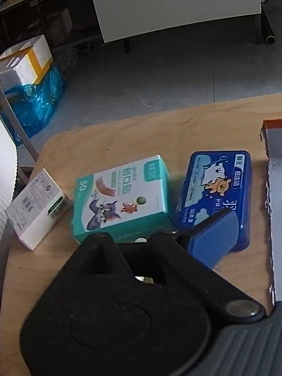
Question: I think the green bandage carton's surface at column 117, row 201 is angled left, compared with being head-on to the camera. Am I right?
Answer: yes

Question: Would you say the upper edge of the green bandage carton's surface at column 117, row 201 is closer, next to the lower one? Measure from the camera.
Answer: no

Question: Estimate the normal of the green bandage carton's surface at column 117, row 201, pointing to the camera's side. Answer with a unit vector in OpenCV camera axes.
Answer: x=-0.37, y=-0.60, z=-0.71

